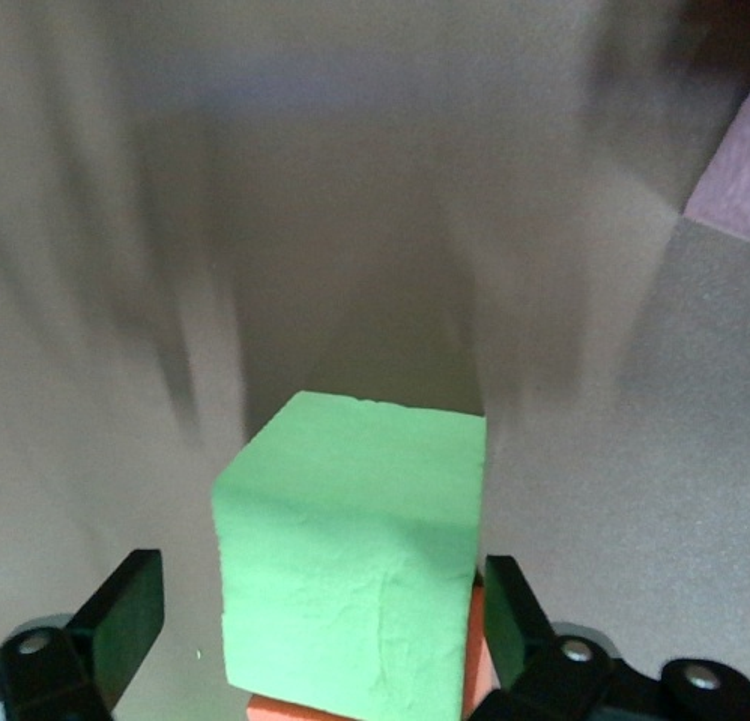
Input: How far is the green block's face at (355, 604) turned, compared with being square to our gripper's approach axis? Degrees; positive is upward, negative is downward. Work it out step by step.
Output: Normal (right, down, forward): (-0.25, 0.28, -0.93)
Fingers: (-0.02, -0.08, 1.00)
Result: -12
